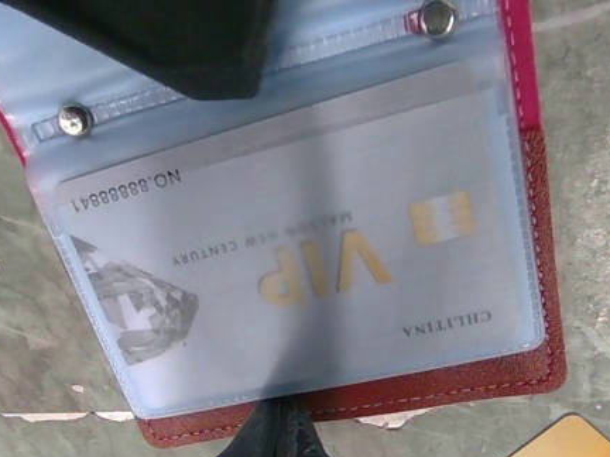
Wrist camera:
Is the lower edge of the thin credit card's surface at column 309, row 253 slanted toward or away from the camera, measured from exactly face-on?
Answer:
Away.
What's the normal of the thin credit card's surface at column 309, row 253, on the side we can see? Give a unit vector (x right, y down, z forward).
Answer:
x=-0.10, y=0.27, z=-0.96
